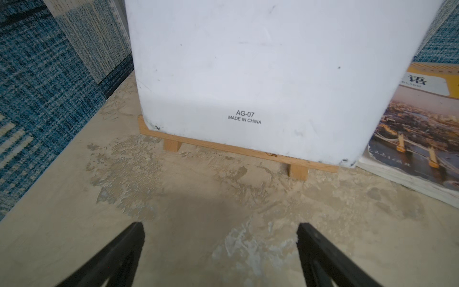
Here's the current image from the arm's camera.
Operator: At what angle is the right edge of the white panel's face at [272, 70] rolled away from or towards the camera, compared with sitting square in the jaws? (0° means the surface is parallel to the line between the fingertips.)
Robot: 13 degrees towards
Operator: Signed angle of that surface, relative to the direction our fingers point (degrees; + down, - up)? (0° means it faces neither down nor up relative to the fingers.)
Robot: 0
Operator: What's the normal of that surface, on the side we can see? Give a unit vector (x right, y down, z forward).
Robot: [-0.18, 0.46, -0.87]
